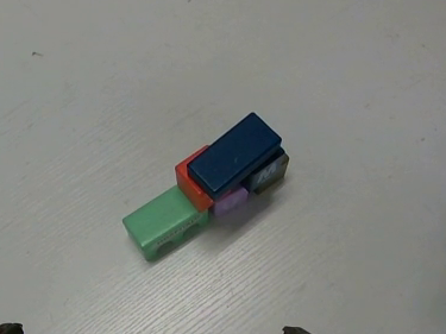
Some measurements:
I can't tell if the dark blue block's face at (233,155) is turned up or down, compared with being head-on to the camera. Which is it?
up
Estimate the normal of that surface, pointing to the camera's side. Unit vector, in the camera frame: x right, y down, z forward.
[0.04, -0.43, -0.90]
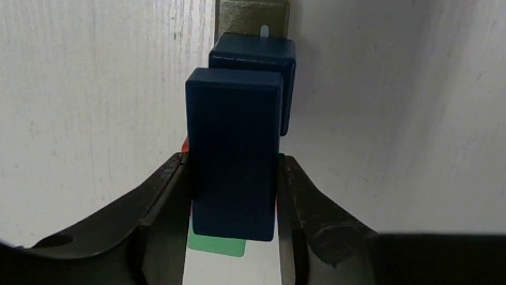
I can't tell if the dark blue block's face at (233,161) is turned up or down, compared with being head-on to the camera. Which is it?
down
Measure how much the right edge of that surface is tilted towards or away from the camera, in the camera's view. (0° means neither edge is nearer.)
9° towards
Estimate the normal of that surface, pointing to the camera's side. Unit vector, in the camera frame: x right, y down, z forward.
[-0.10, 0.47, -0.88]
